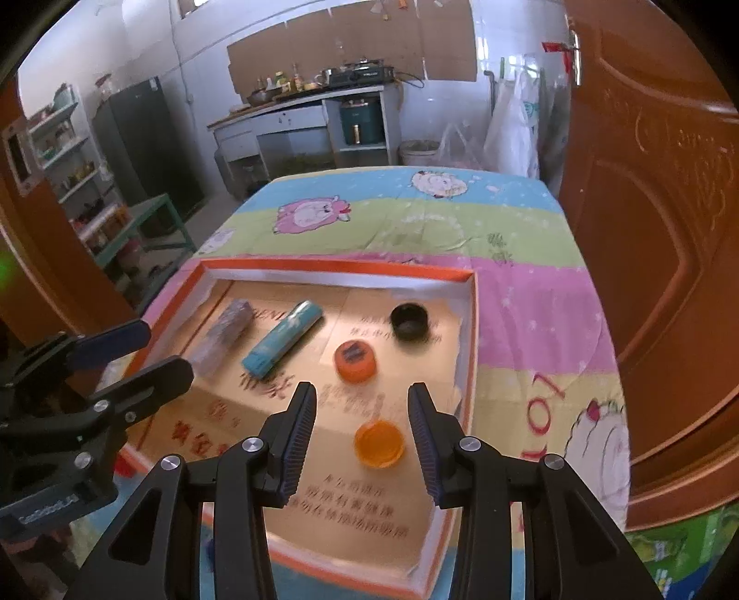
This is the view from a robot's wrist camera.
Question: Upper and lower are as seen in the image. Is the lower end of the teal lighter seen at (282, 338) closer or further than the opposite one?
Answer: Closer

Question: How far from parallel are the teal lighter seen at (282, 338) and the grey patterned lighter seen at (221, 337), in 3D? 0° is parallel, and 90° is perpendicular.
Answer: 12 deg

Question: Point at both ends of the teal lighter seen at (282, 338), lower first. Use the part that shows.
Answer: (248, 374) and (316, 303)

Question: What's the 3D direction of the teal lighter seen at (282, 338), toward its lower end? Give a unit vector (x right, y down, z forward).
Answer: x=-0.54, y=0.62, z=-0.56

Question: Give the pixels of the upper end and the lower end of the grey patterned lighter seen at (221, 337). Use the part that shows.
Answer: (249, 302) and (195, 374)

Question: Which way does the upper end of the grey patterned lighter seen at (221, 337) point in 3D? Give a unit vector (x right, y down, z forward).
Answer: x=0.36, y=-0.69, z=0.63

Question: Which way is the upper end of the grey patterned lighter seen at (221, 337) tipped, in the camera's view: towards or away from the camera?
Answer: Away

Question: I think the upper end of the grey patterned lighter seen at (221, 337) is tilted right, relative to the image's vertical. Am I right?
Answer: Yes

